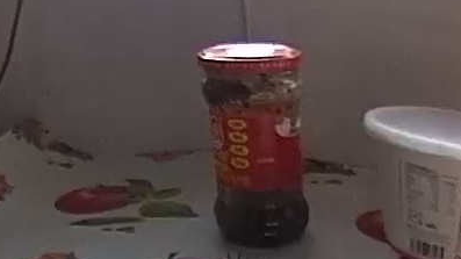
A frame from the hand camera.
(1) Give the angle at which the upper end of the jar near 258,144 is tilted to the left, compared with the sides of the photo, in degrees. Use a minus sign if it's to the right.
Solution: 5
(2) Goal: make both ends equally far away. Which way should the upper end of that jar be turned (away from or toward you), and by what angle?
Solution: turn it away from me by 17 degrees
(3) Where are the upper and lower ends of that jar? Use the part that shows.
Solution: 247,43 and 265,246
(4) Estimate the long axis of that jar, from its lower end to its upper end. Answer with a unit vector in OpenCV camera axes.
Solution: (-0.07, -0.96, -0.27)
